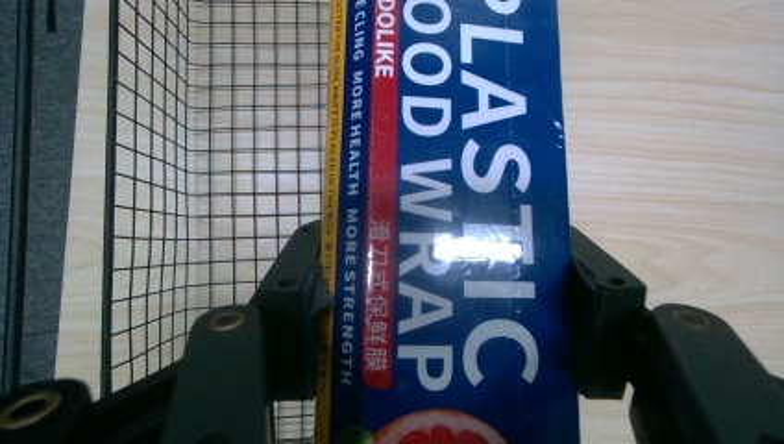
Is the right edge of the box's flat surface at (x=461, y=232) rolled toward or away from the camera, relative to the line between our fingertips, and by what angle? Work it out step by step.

Normal (right, down, forward): [0.12, -0.18, -0.98]
Line between the fingertips: [1.00, 0.00, 0.00]
Result: Away from the camera by 7 degrees

